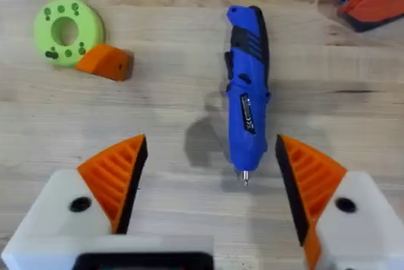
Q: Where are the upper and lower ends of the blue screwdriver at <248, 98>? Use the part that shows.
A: <248, 5> and <247, 184>
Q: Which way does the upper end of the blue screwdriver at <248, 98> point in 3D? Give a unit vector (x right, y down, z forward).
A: x=0.00, y=-1.00, z=-0.06
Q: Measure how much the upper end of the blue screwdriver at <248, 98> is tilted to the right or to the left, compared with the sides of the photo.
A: 0 deg
